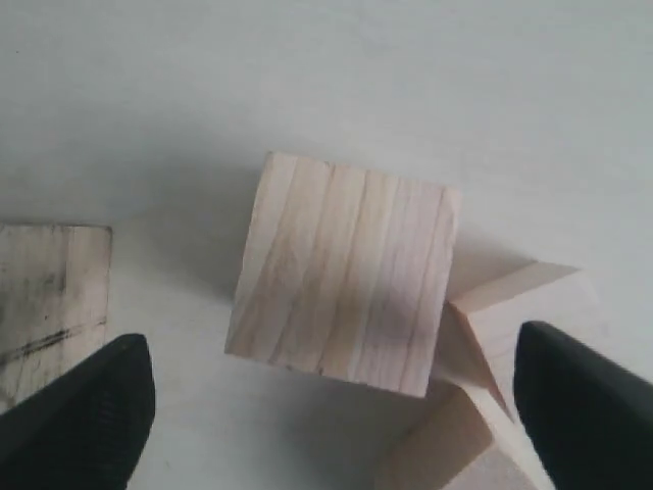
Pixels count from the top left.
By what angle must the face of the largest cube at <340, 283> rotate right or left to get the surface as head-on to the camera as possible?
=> turn it 1° right
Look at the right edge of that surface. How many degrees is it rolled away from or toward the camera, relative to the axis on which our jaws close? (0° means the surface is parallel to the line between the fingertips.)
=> 4° toward the camera
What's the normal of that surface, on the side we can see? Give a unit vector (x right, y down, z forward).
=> [-0.05, 0.00, -1.00]
